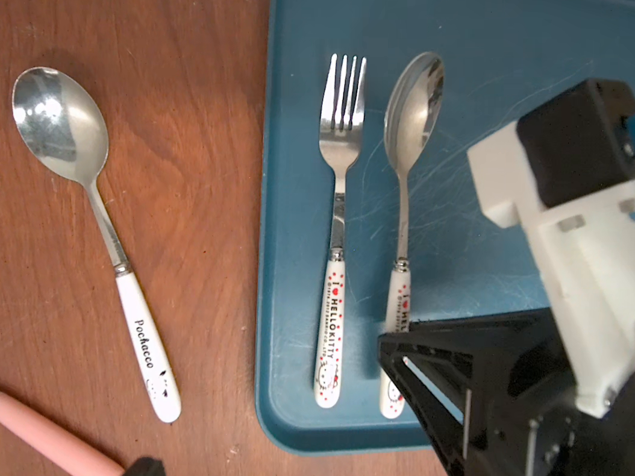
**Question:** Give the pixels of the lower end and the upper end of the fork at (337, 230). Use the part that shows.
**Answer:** (327, 407) and (346, 54)

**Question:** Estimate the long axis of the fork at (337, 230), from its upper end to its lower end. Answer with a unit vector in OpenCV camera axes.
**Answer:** x=-0.05, y=0.99, z=0.10

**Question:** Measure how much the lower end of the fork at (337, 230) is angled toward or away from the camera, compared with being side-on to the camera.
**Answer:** Away by 6 degrees

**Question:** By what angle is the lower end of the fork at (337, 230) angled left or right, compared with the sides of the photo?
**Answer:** Left by 3 degrees

